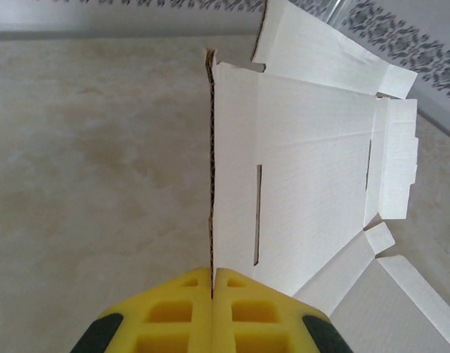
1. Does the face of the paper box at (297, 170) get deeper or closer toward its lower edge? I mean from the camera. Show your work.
Normal (right, down, forward): x=0.77, y=0.15, z=-0.62
Result: deeper
